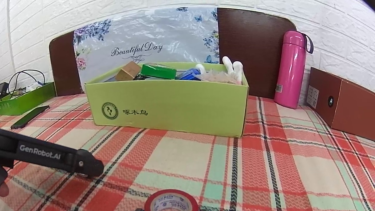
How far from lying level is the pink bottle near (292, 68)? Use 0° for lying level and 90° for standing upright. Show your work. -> Ends: lower (283, 106); upper (297, 31)
Axis, upper to lower (right, down, forward): (-0.16, 0.97, 0.19)
Up: (-0.01, -0.94, -0.33)
Result: 77°
